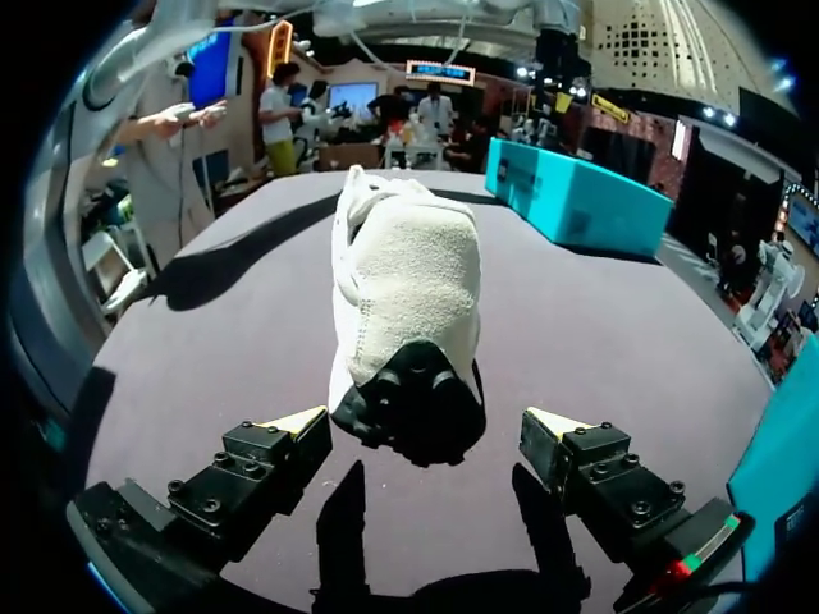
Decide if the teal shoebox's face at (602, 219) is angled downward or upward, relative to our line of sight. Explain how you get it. Normal (right, down, forward): x=0.09, y=0.62, z=-0.78
Result: down
